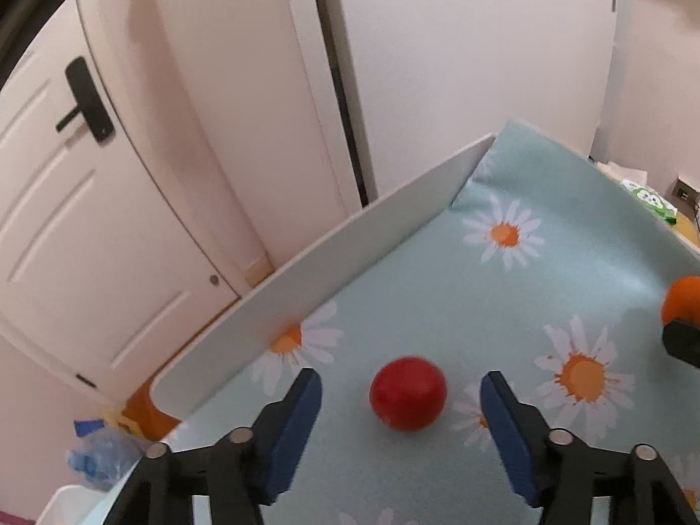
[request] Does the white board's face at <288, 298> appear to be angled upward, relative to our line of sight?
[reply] No.
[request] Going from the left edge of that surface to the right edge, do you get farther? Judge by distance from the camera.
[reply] Yes.
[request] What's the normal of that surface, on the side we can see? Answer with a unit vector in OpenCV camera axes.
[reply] (0.57, 0.44, -0.70)
